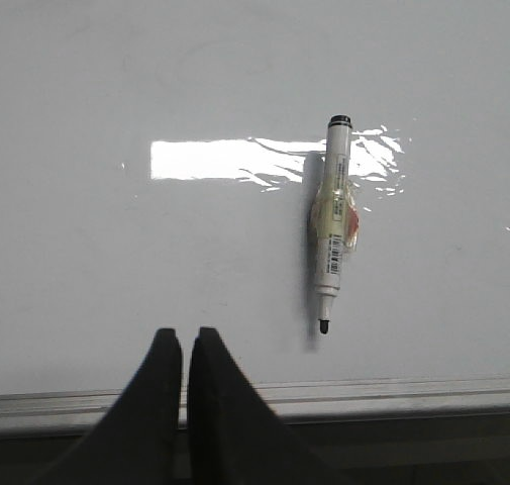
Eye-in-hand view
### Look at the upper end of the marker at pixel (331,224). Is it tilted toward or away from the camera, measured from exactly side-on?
away

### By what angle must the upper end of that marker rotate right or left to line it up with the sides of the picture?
turn it left by 5 degrees

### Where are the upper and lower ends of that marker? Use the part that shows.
(340,115) and (322,332)

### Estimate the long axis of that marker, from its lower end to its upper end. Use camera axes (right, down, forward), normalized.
x=0.12, y=-0.95, z=0.28

